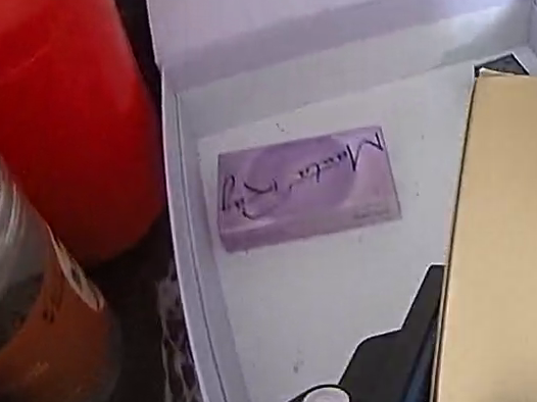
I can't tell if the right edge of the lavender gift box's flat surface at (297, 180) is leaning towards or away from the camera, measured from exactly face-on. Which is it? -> towards
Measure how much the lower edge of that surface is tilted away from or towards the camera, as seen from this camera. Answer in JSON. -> {"direction": "towards", "degrees": 37}
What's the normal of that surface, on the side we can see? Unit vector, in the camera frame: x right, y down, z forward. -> [-0.24, -0.56, -0.79]
